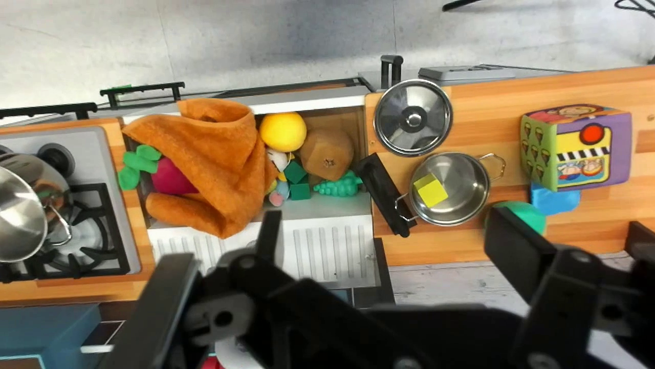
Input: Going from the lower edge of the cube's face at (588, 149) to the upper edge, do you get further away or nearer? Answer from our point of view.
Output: nearer
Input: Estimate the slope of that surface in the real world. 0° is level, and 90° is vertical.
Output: 4°
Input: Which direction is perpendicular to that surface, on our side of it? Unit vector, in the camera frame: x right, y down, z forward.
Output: (-0.09, 0.35, -0.93)
